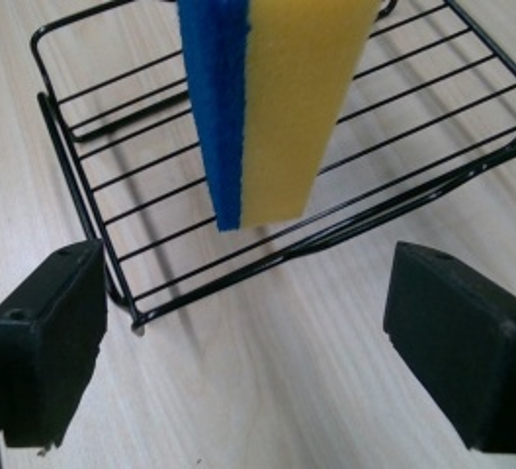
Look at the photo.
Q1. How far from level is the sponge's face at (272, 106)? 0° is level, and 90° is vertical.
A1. 89°

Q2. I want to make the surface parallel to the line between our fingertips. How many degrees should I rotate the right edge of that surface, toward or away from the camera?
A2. turn it 8° toward the camera

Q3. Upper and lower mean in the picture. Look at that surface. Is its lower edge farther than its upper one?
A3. yes

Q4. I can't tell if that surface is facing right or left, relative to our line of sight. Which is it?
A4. right

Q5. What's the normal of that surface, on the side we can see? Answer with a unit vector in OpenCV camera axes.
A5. [0.18, 0.91, -0.36]

